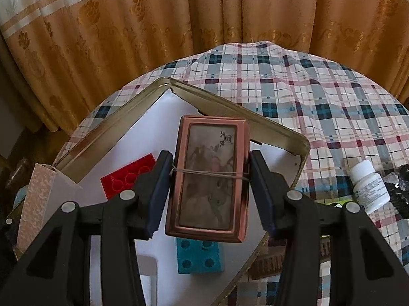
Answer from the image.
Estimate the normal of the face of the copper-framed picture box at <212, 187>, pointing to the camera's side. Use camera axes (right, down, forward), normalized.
x=-0.09, y=-0.28, z=-0.96
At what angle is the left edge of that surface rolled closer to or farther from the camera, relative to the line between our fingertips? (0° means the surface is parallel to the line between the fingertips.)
4° farther from the camera.
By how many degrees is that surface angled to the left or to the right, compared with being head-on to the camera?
3° to the left.
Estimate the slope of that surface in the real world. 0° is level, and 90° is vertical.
13°.
